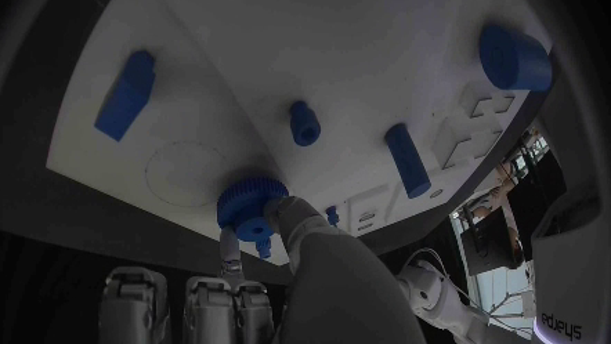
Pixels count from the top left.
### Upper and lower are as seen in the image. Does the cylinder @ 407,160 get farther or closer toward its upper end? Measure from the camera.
farther

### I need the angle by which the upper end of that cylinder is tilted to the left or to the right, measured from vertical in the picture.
23 degrees left

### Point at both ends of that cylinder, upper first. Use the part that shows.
392,127 and 420,194

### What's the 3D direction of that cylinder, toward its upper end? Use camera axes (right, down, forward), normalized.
[-0.26, -0.81, 0.53]

